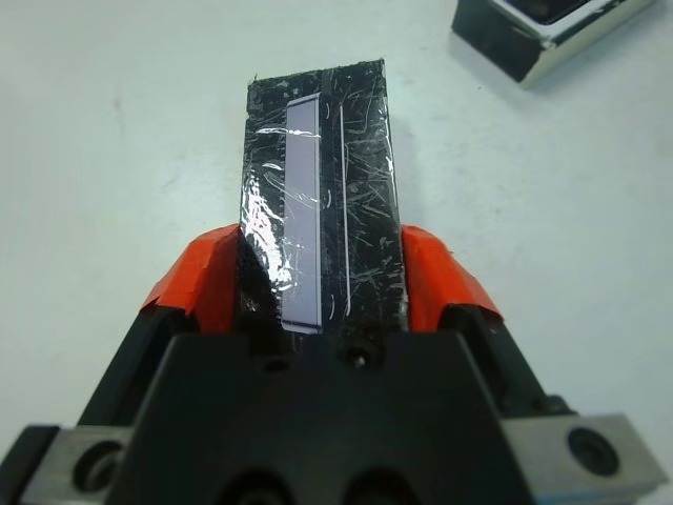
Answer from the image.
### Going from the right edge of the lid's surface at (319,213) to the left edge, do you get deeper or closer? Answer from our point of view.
Deeper.

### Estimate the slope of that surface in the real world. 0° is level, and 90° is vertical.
2 deg.

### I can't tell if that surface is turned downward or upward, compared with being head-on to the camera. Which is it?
Upward.

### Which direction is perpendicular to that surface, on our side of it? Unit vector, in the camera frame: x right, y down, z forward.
[-0.11, -0.32, -0.94]

